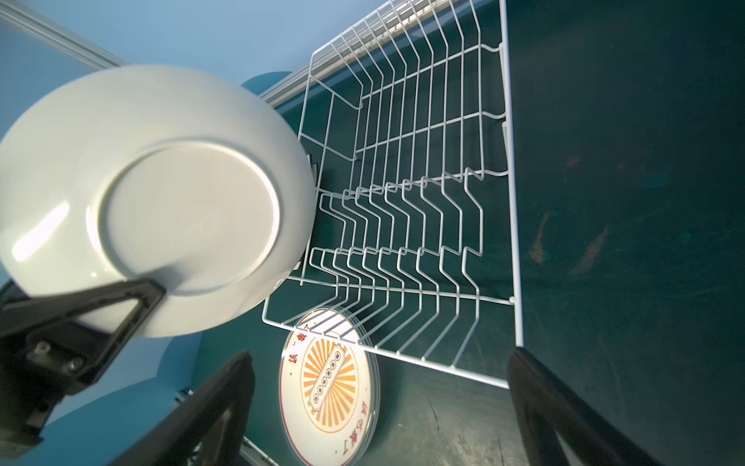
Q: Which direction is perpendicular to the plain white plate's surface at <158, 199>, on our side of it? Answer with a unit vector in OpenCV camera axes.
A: x=0.47, y=0.24, z=-0.85
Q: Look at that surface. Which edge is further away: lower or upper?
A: the lower edge
